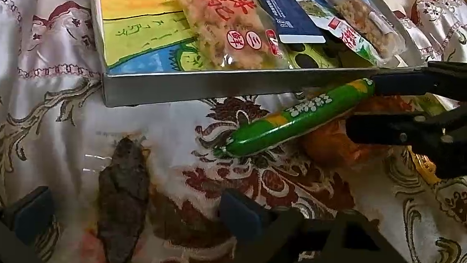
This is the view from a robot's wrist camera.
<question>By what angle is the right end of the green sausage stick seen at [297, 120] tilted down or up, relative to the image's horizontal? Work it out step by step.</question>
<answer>Ends: right [374, 84]; left [218, 153]
Result: 24 deg up.</answer>
